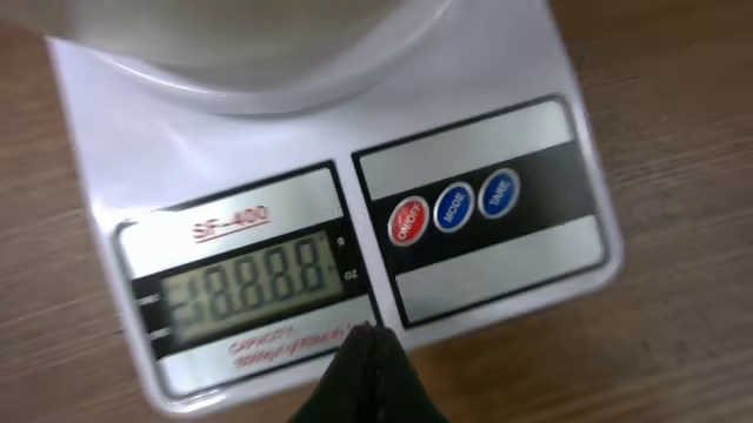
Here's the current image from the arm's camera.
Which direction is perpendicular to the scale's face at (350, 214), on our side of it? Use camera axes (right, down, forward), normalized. (0.04, -0.01, -1.00)
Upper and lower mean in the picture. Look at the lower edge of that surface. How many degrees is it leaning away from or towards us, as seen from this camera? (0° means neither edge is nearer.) 0°
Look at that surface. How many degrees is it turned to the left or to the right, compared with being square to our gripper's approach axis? 2° right
